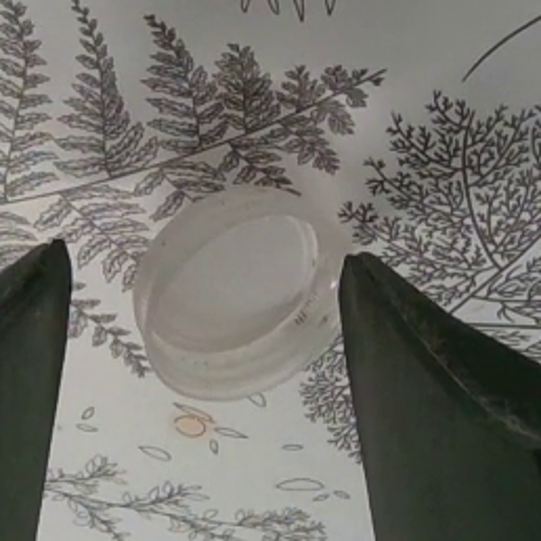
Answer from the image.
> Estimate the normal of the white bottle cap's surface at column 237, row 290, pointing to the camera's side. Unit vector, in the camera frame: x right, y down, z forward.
x=-0.06, y=0.61, z=-0.79
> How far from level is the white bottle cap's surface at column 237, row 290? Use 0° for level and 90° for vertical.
3 degrees
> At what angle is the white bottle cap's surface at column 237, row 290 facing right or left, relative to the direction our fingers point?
left by 7 degrees
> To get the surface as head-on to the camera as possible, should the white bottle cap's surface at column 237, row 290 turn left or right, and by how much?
turn it right by 7 degrees
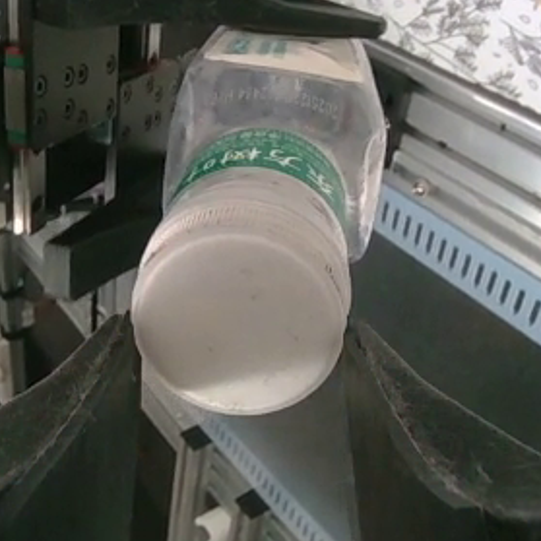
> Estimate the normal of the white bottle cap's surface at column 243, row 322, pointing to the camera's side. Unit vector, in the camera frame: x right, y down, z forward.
x=-0.08, y=0.29, z=-0.95
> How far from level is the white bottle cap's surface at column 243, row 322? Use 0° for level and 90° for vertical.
48 degrees
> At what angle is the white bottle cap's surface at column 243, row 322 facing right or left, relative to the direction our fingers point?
left by 7 degrees
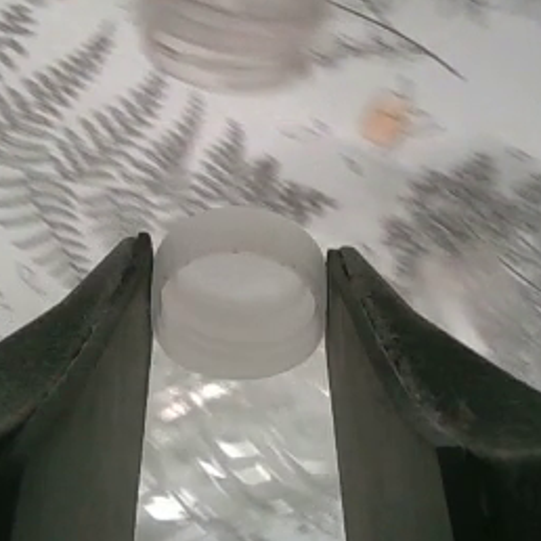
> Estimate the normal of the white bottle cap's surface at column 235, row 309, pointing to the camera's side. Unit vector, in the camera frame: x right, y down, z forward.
x=-0.03, y=0.54, z=-0.84
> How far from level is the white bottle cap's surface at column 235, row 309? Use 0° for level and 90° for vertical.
7 degrees
